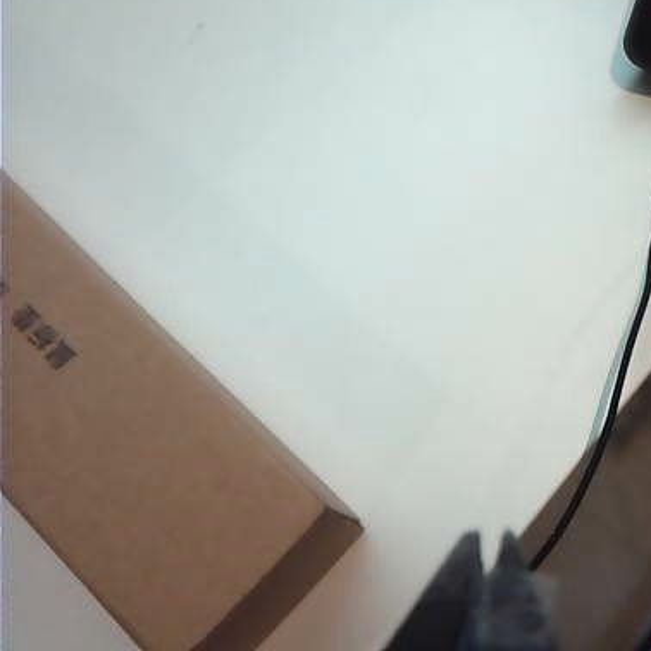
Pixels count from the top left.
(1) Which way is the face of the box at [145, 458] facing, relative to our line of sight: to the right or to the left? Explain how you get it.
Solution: Normal (right, down, forward): [-0.22, -0.29, -0.93]
Result: To the left.
